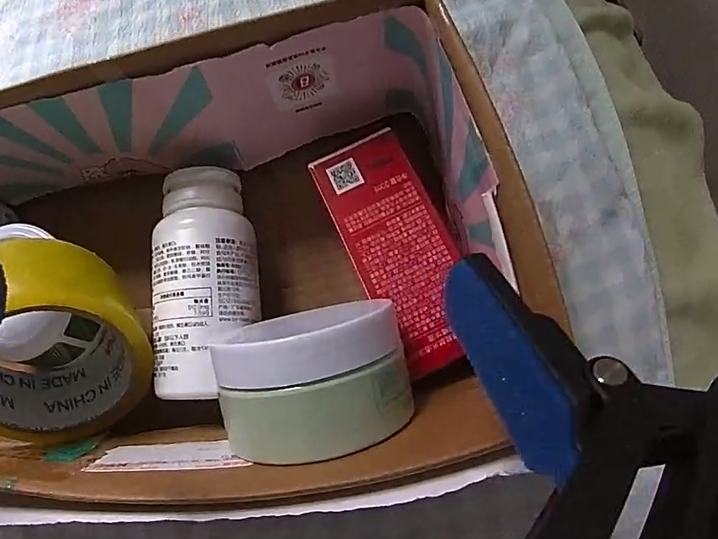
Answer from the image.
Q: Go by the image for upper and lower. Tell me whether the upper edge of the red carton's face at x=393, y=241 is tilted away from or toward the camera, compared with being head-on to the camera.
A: Away
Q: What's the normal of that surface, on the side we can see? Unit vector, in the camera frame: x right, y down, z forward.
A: x=-0.03, y=-0.19, z=-0.98
